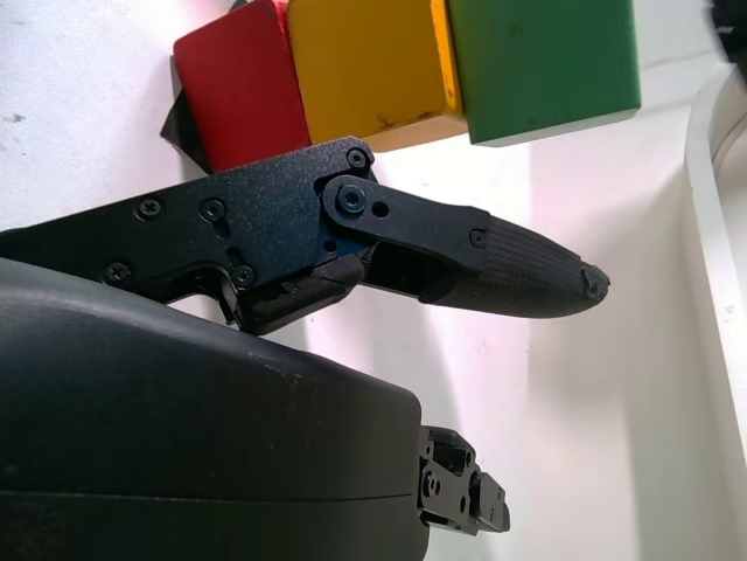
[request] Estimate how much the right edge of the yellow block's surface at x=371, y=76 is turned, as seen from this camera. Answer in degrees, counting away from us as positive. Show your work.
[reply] Normal (right, down, forward): x=-0.43, y=0.22, z=-0.88
Result: -26
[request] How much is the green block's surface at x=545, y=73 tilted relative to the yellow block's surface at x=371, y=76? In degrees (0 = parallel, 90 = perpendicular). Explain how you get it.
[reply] Normal (right, down, forward): x=-0.40, y=0.29, z=-0.87
Other normal: x=-0.43, y=0.22, z=-0.88
Result: 4°
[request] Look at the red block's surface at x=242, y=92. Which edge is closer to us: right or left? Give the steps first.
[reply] Normal (right, down, forward): x=-0.40, y=0.36, z=-0.84
Result: right
